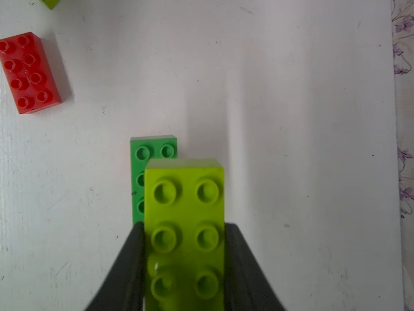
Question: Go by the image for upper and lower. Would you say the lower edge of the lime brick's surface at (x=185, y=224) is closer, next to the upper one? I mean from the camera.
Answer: Nope.

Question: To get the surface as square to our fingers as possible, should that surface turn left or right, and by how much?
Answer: Turn it left by 7°.

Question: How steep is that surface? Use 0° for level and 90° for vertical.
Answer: 7°.

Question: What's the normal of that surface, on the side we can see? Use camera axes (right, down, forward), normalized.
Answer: (0.20, 0.16, -0.97)

